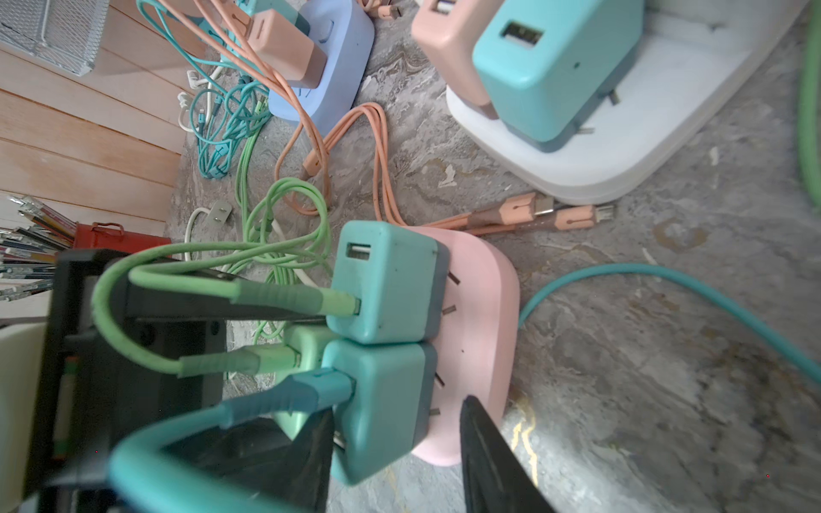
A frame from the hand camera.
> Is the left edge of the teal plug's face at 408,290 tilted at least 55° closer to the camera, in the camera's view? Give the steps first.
Normal (right, down, forward): x=0.72, y=0.10, z=-0.69
Result: no
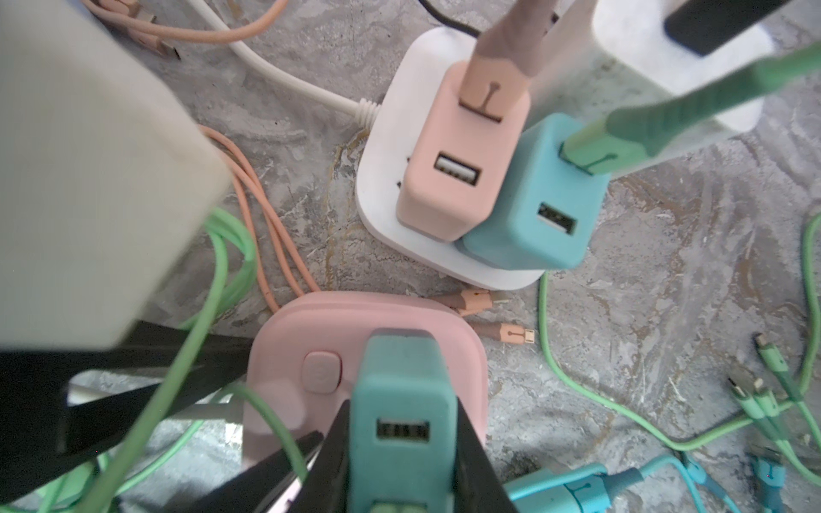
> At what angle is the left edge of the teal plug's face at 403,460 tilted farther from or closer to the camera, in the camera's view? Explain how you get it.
Normal (right, down, forward): x=0.04, y=-0.01, z=-1.00
Result: closer by 1°
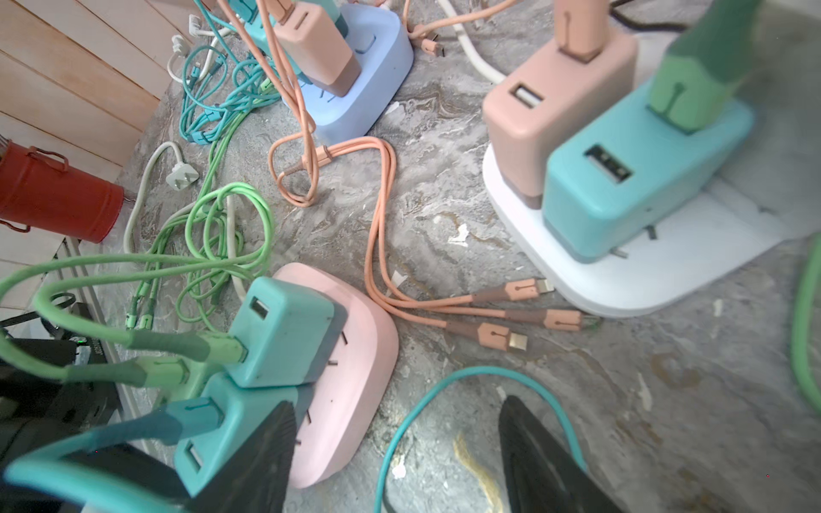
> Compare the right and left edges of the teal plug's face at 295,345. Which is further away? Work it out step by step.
Normal (right, down, forward): x=0.77, y=0.34, z=-0.55
Result: right
